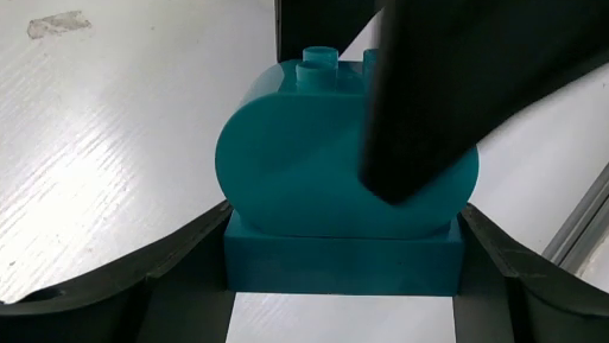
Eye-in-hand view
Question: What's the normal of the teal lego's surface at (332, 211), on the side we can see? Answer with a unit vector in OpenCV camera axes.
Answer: (-0.09, 0.48, -0.87)

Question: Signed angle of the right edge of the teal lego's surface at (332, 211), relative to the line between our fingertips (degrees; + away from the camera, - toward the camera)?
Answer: 1

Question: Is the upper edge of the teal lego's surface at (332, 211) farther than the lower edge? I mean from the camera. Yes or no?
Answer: No.

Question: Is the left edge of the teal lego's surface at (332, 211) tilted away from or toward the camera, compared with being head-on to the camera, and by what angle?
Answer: Away from the camera by 3 degrees.

